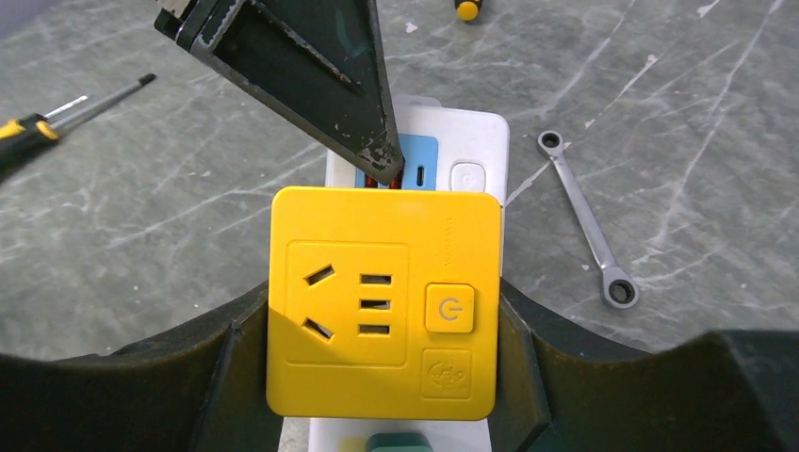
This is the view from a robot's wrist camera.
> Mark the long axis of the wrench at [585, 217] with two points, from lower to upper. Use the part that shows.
[627, 308] and [545, 131]
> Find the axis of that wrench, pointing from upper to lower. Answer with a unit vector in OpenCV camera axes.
(0.24, 0.89, -0.39)
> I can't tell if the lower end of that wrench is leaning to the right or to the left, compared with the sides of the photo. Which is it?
to the right
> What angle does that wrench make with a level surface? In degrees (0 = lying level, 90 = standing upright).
0°
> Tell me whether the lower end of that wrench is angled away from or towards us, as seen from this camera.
towards us
